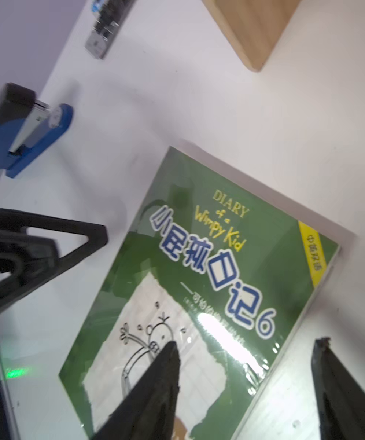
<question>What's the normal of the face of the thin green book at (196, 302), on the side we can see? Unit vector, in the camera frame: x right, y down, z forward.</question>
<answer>(-0.67, -0.18, -0.72)</answer>
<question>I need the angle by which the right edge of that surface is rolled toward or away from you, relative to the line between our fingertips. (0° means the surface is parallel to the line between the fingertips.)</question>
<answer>29° toward me</answer>
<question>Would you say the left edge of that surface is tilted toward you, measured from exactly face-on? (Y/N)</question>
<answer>N</answer>
